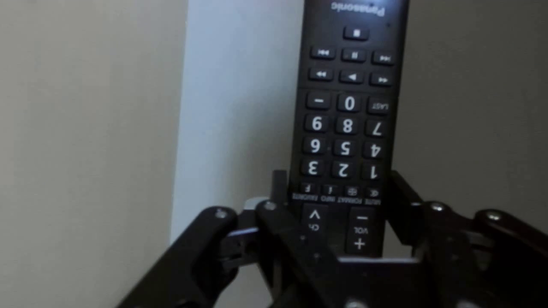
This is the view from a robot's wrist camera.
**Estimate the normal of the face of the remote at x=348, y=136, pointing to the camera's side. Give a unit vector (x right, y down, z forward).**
x=-0.02, y=-0.03, z=-1.00

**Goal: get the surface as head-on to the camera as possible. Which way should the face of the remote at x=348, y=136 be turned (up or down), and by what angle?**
Turn it 5° down.

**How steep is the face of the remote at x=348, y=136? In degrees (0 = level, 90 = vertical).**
5°.

